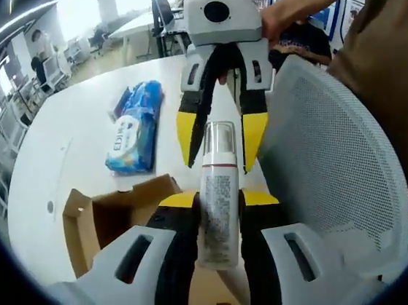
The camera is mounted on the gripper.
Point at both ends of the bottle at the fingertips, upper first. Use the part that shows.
(220, 121) and (219, 269)
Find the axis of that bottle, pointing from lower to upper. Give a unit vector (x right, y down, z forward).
[0.05, -0.91, 0.42]
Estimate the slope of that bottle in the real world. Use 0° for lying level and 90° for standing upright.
6°
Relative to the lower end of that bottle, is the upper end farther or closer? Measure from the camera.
farther
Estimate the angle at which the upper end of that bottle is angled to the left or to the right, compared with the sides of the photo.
0°
